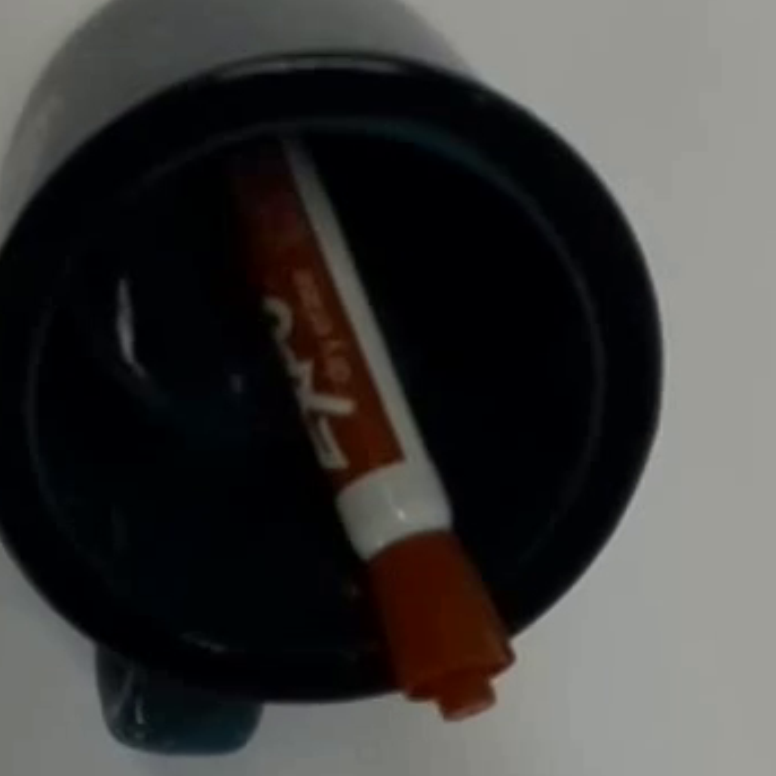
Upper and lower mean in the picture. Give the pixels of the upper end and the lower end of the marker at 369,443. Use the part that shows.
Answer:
259,154 and 473,716
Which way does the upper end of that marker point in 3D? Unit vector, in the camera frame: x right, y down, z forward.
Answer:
x=-0.35, y=-0.88, z=0.32
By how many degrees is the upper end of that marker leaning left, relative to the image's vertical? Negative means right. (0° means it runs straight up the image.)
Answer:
21
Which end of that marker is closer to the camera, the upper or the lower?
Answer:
the lower end
